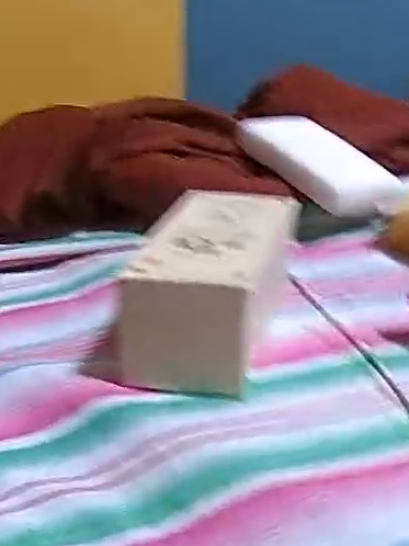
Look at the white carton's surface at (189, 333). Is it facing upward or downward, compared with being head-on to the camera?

downward

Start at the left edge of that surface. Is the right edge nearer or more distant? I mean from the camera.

nearer

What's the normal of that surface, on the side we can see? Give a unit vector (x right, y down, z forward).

(-0.26, 0.37, -0.89)

